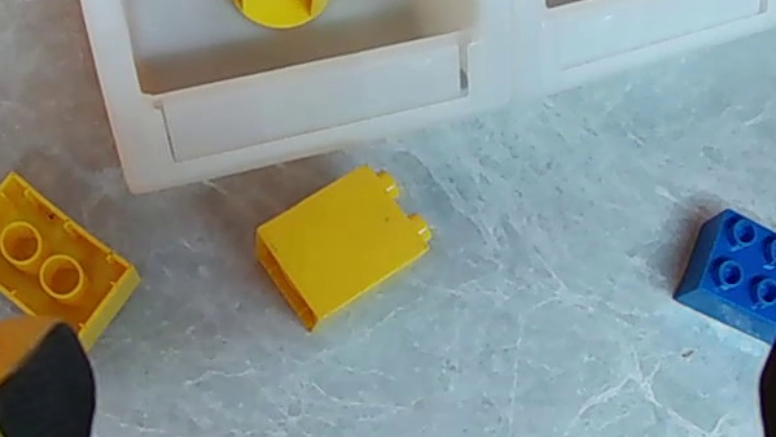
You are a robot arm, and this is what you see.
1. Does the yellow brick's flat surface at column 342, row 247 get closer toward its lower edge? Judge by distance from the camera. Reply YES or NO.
YES
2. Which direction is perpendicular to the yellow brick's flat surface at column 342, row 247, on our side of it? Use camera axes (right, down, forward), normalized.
x=0.16, y=-0.25, z=-0.96
